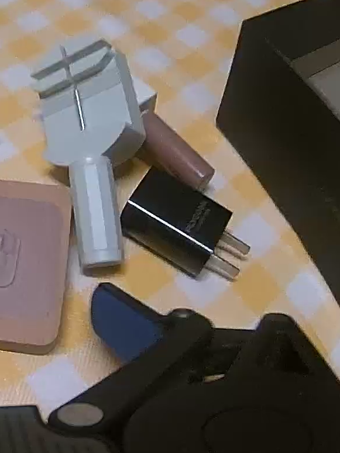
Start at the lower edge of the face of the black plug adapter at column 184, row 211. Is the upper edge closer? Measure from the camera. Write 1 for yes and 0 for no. 0
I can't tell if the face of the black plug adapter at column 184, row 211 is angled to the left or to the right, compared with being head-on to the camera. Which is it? To the right.
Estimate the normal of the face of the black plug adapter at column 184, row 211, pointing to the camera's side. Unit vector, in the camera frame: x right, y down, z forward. (0.23, -0.44, -0.87)
